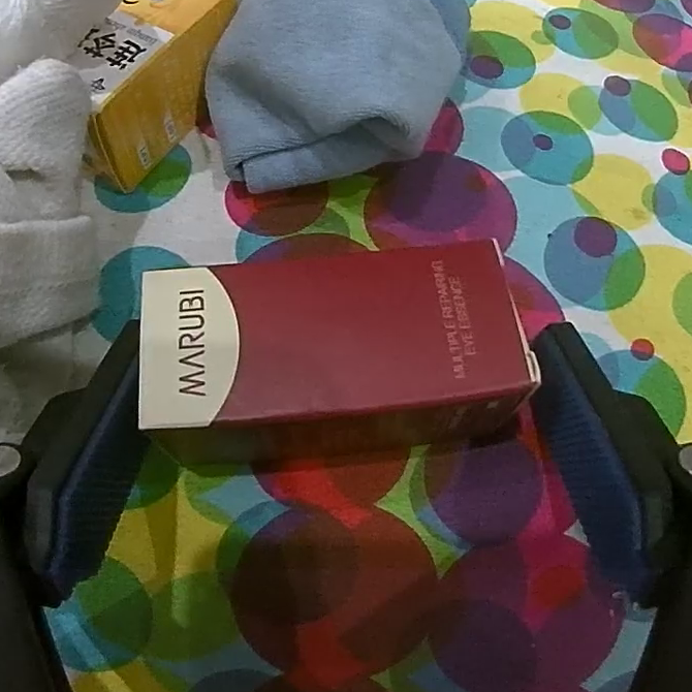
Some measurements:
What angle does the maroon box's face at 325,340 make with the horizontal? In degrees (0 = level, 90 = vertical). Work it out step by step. Normal (right, down, forward): [-0.01, -0.35, -0.94]
Up: [0.00, -0.37, -0.93]
Result: 2 degrees.
